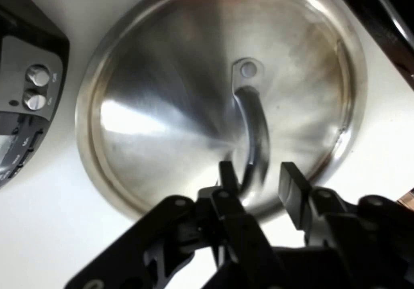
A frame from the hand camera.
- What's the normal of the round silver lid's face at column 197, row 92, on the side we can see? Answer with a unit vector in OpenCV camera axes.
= [0.16, 0.44, -0.88]
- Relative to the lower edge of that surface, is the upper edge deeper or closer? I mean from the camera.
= Closer
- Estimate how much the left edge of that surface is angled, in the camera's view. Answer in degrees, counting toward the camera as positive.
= 8
